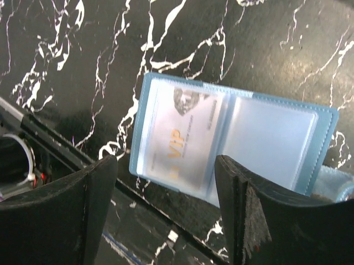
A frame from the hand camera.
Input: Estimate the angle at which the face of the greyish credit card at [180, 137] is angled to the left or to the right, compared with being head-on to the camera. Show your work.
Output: Normal (right, down, forward): x=-0.31, y=0.10, z=-0.95
Result: Left by 17 degrees.
